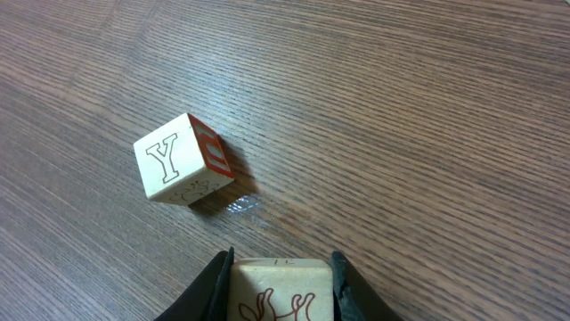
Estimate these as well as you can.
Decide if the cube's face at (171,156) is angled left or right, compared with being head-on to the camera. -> Left.
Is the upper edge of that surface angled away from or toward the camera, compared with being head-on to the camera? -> Away.
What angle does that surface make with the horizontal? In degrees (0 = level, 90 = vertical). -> 1 deg.
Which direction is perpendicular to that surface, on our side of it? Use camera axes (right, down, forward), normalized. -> [-0.26, -0.24, -0.94]
